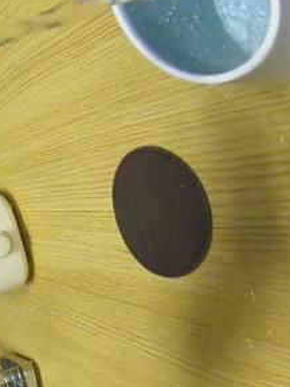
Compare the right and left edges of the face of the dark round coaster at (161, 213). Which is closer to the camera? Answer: right
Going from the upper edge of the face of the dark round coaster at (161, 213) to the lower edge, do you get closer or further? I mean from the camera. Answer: further
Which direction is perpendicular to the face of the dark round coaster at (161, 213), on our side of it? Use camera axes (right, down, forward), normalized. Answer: [-0.64, 0.16, -0.75]
